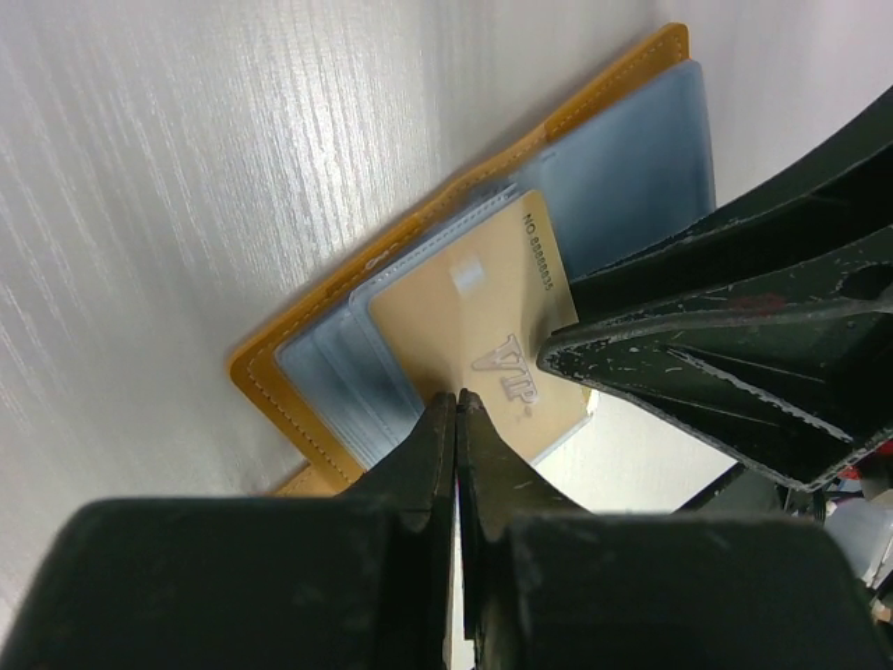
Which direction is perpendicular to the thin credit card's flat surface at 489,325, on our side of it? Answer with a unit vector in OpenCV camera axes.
[0.49, 0.36, -0.79]

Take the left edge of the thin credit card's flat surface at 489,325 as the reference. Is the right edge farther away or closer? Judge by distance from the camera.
Farther away.

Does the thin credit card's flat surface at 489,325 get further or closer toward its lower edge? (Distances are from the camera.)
Further.

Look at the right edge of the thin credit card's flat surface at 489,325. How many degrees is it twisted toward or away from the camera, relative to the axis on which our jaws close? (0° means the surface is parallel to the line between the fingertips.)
31 degrees away.

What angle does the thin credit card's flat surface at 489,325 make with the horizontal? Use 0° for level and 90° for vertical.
5 degrees.

